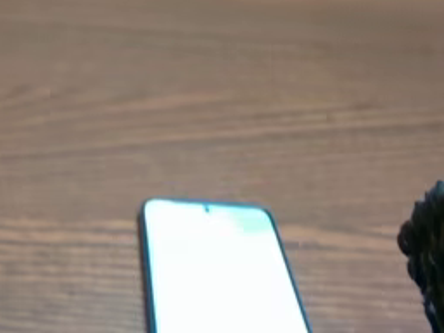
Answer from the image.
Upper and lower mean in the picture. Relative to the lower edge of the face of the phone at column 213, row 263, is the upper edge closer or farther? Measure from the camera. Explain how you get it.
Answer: Normal (right, down, forward): x=0.24, y=-0.70, z=-0.67
Result: farther
